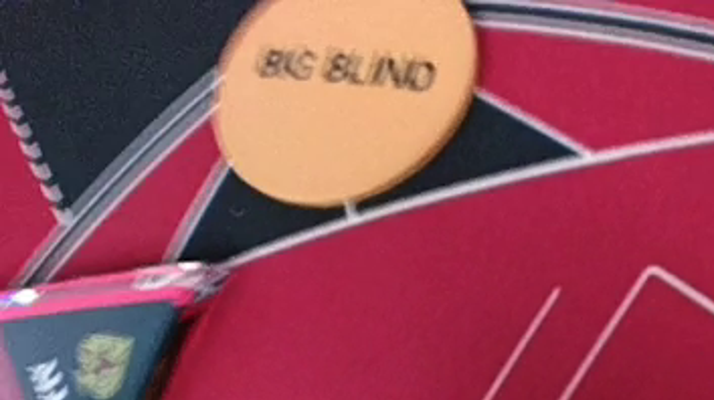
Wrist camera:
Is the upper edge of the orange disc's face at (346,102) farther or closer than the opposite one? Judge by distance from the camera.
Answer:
farther
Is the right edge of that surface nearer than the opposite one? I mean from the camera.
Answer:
yes
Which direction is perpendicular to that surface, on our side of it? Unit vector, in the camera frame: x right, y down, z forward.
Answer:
x=-0.34, y=-0.24, z=-0.91
